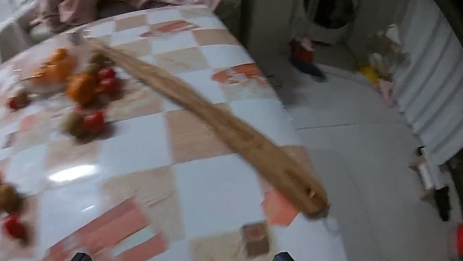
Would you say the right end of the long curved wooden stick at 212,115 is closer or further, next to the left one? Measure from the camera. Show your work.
Ends: right 322,212; left 87,41
Axis, left to right (right, down, forward): [0.74, 0.57, -0.36]
Result: Closer.
